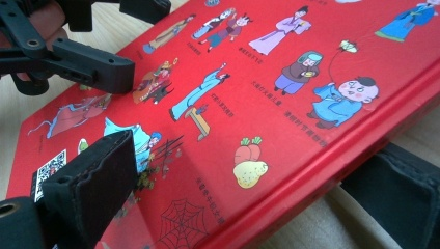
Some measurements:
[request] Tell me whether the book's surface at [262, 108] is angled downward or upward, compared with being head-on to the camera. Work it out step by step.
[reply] Normal (right, down, forward): [-0.38, -0.54, -0.76]
Result: Upward
